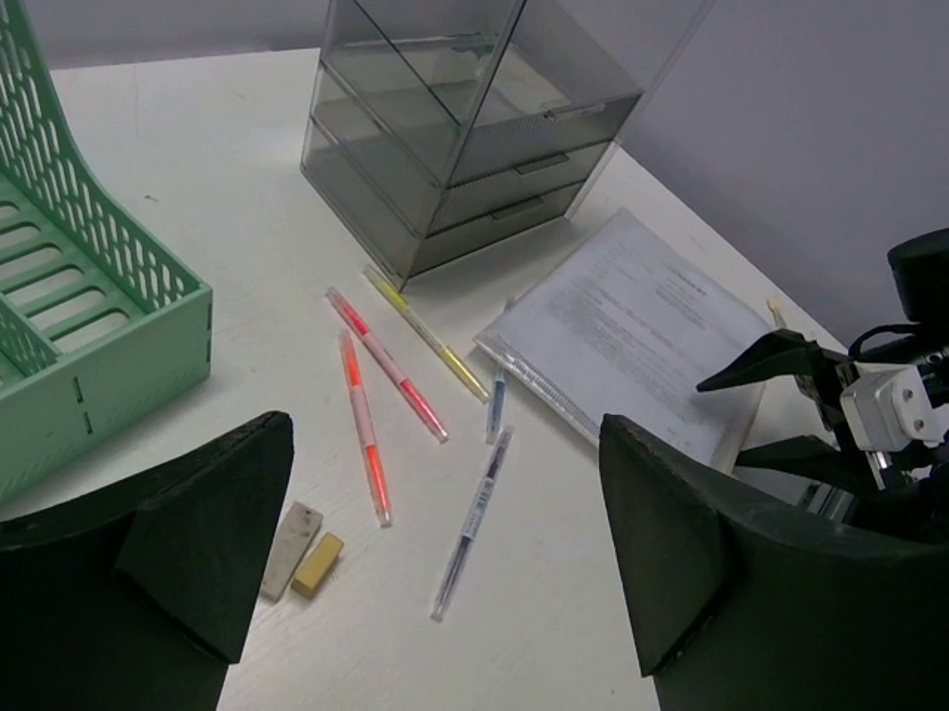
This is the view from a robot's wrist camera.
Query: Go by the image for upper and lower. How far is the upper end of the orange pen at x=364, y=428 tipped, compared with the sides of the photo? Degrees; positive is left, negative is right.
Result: 13
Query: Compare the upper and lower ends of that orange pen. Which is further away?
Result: upper
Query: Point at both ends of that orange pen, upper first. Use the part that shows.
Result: x=343, y=331 and x=387, y=526
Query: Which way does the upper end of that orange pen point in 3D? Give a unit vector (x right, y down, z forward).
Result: (-0.29, -0.82, 0.49)
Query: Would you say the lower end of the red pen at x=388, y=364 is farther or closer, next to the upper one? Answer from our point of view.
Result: closer
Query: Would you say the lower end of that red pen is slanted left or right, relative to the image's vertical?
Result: right
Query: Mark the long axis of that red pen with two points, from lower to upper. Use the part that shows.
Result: x=446, y=439 and x=329, y=288
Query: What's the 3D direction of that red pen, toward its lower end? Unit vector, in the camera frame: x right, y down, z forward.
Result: (0.62, 0.74, -0.27)
